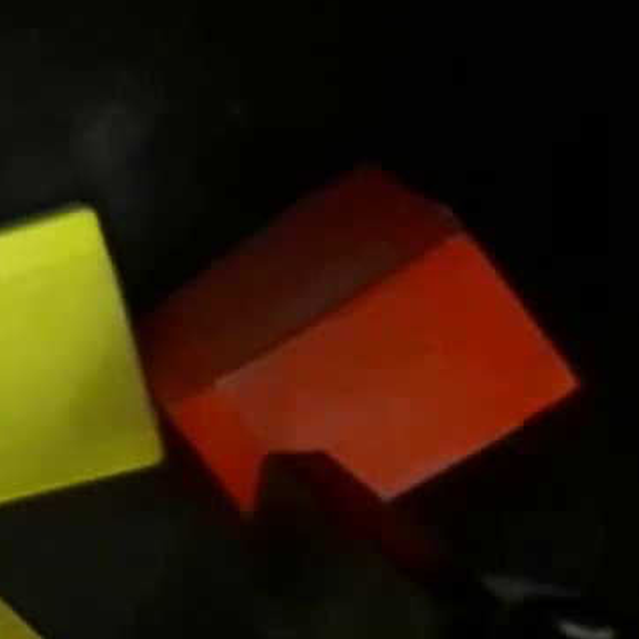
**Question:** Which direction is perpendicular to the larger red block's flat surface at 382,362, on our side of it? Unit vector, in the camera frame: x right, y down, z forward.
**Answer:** x=0.24, y=0.14, z=-0.96

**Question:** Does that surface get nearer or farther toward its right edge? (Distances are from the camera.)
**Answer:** Farther.

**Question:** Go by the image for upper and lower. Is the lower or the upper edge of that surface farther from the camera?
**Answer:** Lower.

